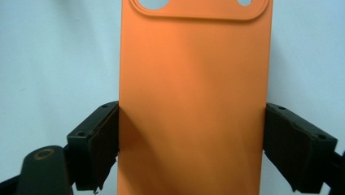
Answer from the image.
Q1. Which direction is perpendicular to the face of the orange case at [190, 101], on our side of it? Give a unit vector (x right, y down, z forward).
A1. (0.01, 0.05, -1.00)

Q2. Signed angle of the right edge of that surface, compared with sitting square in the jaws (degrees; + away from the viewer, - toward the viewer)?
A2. 0

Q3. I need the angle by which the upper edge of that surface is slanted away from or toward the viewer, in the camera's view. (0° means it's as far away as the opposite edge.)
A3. Toward by 4 deg.

